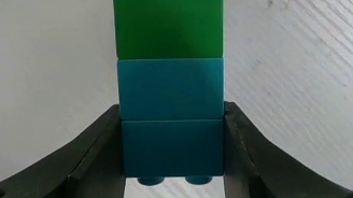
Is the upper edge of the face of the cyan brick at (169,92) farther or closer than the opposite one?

closer

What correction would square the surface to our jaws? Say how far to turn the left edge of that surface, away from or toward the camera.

0°

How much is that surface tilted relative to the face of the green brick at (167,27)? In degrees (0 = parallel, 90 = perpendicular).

2°

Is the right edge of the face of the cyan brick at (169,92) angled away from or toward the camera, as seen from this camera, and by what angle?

3° toward the camera

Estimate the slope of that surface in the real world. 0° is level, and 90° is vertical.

8°

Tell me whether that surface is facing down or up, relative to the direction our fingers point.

up

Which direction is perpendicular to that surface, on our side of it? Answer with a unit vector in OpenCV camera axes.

[-0.04, 0.30, -0.95]

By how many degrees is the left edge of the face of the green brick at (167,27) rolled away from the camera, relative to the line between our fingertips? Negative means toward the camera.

0

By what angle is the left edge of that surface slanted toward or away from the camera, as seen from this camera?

3° away from the camera

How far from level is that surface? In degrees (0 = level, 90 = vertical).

7°

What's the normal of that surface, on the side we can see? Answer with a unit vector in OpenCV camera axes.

[-0.04, 0.27, -0.96]

